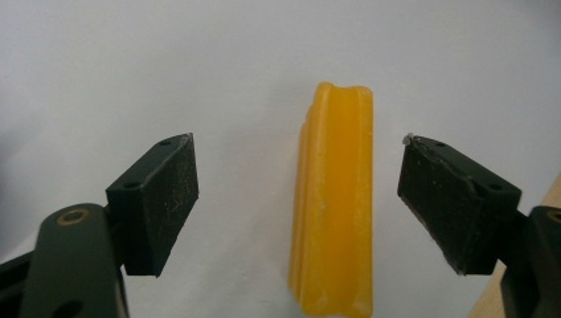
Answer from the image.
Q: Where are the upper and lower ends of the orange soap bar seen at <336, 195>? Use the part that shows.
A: <338, 82> and <333, 317>
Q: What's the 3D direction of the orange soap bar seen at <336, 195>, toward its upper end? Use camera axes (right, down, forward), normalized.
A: [0.07, -0.96, 0.27]
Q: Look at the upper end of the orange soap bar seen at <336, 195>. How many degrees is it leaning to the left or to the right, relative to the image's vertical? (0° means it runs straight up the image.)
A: 1 deg right
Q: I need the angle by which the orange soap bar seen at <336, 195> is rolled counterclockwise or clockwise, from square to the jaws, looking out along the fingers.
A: 5 deg CW
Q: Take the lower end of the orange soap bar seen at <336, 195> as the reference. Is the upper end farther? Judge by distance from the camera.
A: yep
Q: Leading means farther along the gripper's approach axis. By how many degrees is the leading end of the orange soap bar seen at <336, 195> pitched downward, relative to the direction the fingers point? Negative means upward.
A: -57
